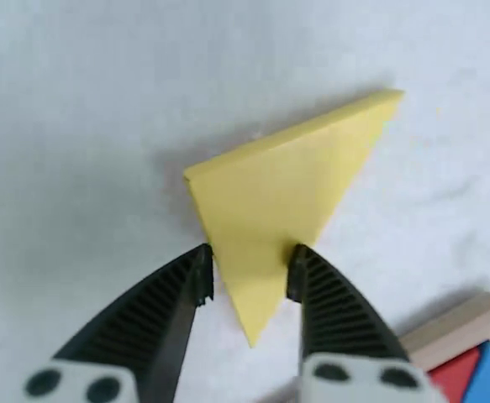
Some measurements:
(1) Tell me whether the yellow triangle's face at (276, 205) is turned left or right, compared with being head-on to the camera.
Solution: right
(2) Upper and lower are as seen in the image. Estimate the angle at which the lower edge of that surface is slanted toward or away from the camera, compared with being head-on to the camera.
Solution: away by 23°
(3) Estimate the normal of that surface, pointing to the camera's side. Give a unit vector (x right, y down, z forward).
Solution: [0.27, 0.36, -0.89]
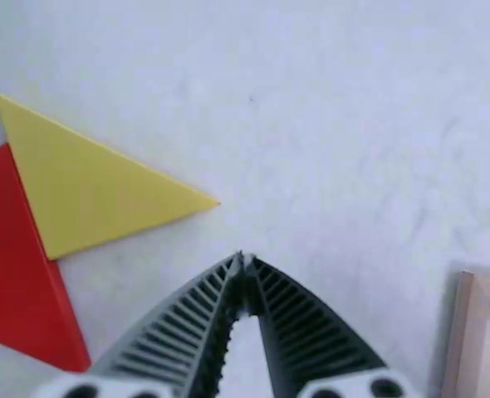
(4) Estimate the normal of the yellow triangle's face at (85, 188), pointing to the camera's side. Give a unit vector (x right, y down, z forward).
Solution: [0.06, 0.04, -1.00]
